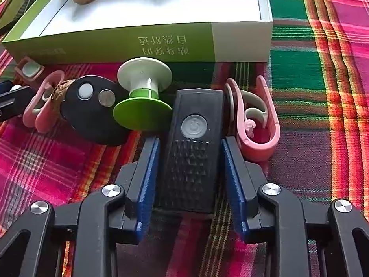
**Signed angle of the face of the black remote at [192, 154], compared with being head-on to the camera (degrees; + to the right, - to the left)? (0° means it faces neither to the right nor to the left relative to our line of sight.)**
-8

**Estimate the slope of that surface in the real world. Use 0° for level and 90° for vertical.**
2 deg

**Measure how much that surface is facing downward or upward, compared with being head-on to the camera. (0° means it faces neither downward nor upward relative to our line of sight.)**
21 deg upward

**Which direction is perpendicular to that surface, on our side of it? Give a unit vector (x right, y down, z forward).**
(-0.16, -0.42, -0.90)

